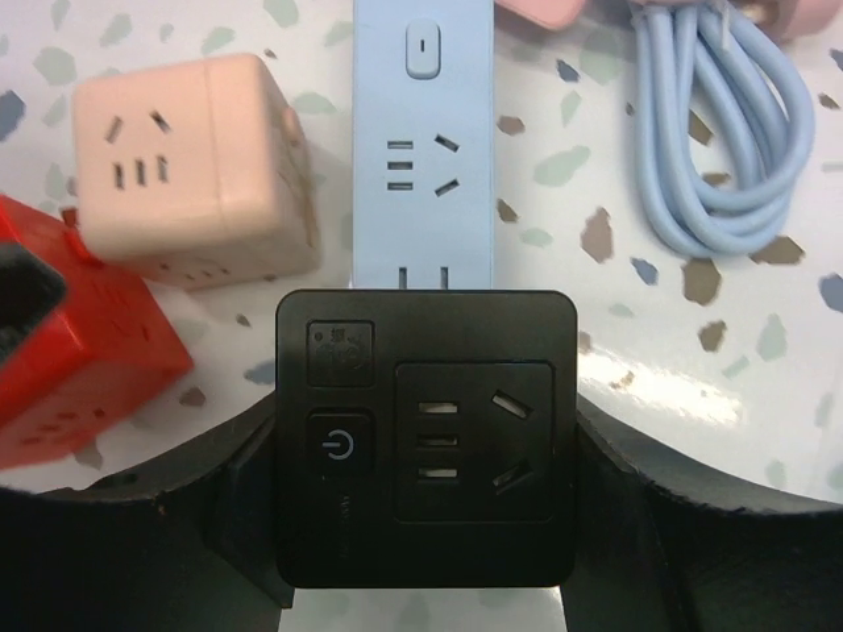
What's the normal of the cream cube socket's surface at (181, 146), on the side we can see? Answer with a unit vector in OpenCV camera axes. x=-0.05, y=-0.14, z=-0.99
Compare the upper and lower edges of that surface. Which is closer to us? the lower edge
